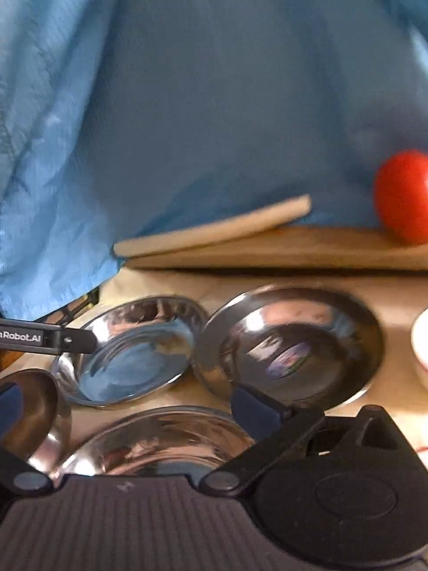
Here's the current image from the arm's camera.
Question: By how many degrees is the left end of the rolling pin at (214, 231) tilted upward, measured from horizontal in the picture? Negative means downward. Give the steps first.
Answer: Ends: left (115, 256); right (312, 209)
Result: -14

